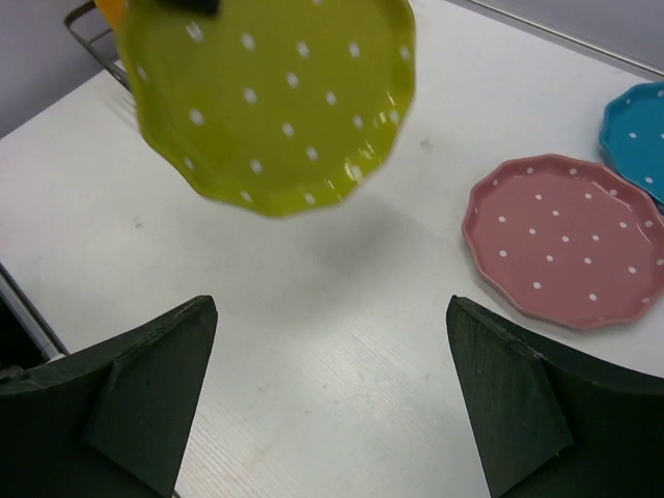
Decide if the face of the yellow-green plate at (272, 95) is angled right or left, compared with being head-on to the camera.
Right.
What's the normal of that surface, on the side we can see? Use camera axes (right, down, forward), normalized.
x=0.46, y=0.39, z=-0.79
